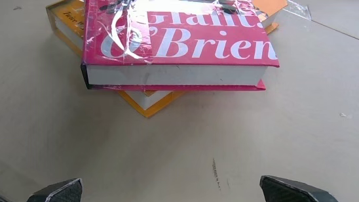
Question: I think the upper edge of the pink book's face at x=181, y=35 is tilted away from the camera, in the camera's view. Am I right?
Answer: Yep

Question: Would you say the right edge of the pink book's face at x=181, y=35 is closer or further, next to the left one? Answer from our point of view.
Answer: Further

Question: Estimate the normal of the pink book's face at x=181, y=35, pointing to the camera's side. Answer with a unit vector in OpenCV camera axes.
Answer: (0.18, -0.65, -0.74)

